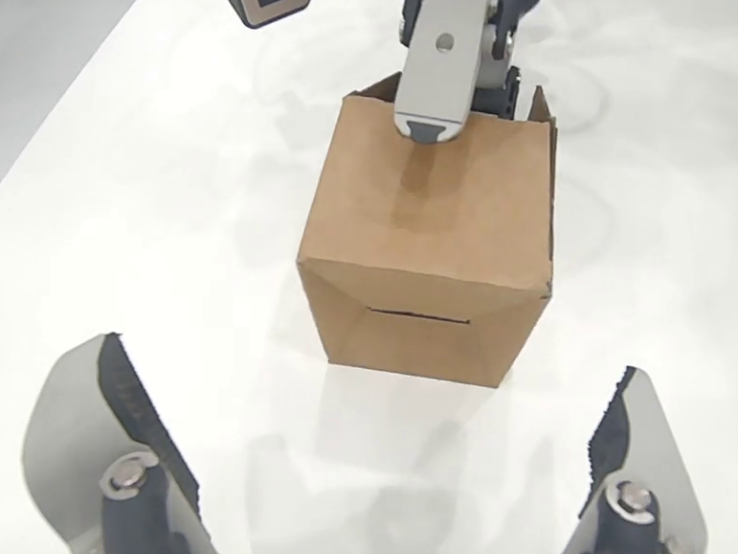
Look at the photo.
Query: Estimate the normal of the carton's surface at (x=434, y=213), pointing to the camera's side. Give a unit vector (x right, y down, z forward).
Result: x=-0.04, y=-0.53, z=-0.85
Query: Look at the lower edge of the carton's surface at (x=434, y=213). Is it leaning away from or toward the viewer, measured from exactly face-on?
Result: Toward the viewer
